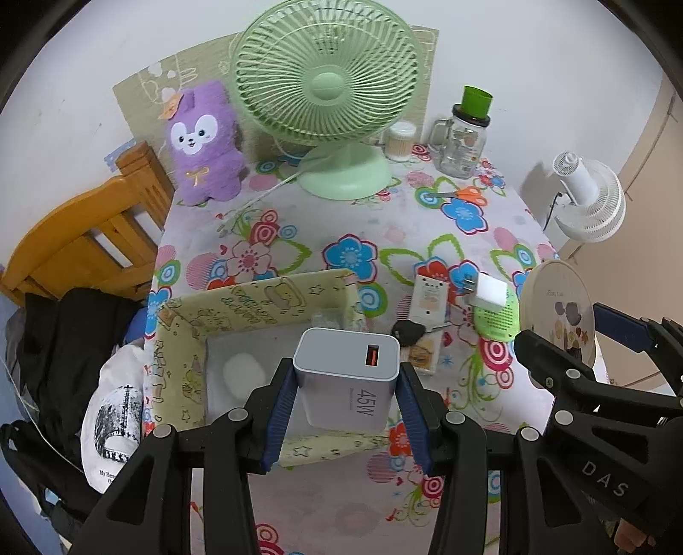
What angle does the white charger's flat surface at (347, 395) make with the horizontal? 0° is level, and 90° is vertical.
62 degrees
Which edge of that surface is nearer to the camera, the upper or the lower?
the upper edge
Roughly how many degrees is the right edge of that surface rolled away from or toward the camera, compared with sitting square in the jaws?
7 degrees toward the camera
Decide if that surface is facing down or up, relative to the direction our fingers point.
down
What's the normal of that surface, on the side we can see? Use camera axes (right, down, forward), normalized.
[-0.12, 0.51, -0.85]
